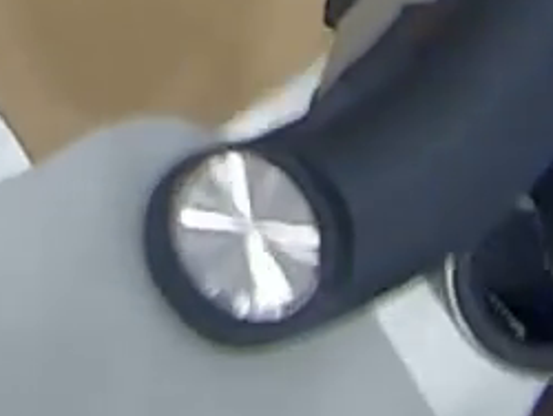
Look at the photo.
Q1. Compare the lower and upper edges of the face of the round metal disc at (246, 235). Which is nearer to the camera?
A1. lower

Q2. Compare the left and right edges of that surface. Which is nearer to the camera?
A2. left

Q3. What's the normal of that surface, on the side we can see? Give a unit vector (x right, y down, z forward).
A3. x=0.36, y=-0.28, z=-0.89

